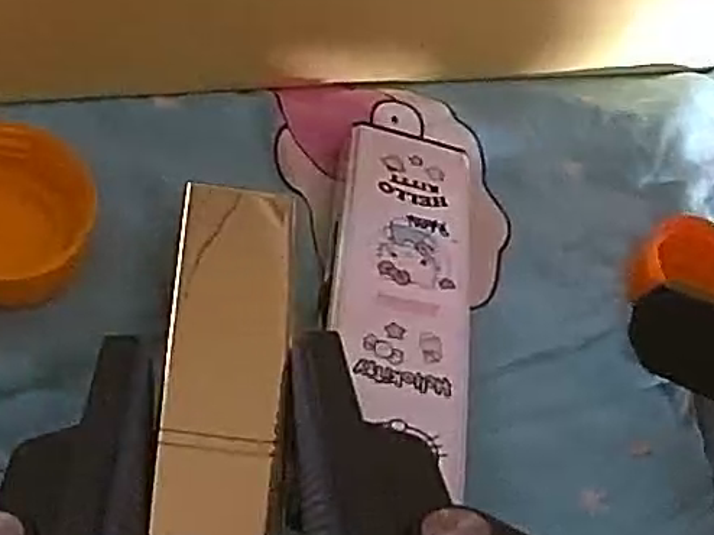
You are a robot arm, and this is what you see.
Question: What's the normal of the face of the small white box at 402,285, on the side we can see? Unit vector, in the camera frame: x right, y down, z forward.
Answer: [0.36, -0.53, -0.76]

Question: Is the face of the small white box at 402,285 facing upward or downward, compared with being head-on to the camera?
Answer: Up.

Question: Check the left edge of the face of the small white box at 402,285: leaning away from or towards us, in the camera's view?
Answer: Towards.

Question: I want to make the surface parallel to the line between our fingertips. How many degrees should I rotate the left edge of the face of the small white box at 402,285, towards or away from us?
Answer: Turn it 14° away from us.

